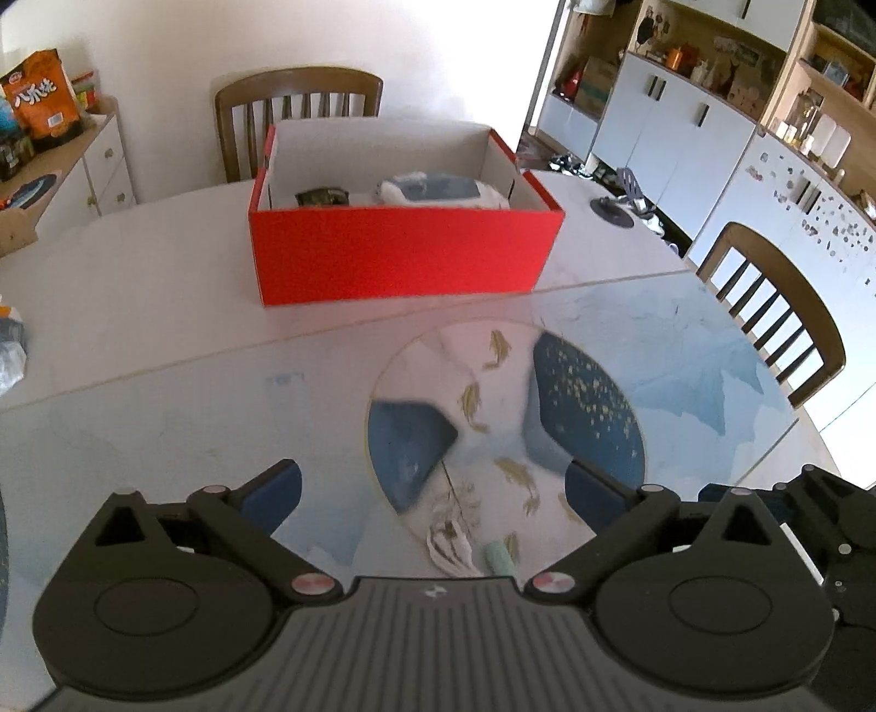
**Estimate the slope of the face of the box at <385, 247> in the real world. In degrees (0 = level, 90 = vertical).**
87°

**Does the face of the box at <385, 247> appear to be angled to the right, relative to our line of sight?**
yes

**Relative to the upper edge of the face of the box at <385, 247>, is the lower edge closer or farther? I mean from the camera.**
farther

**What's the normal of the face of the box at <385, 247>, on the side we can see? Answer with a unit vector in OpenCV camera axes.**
(0.22, 0.82, -0.53)

